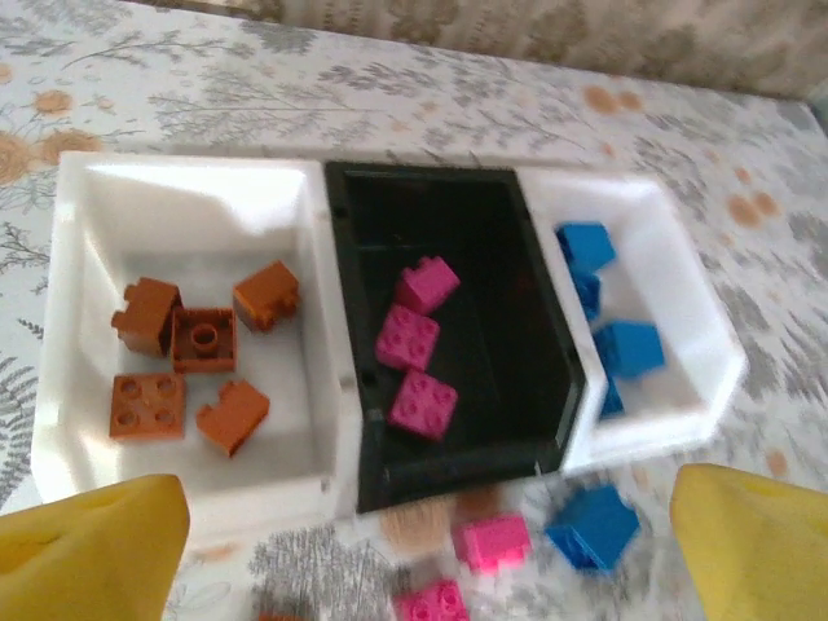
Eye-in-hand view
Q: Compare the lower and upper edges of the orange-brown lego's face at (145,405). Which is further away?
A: upper
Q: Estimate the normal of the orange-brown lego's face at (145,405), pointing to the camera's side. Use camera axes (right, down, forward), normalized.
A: (0.30, -0.38, -0.87)
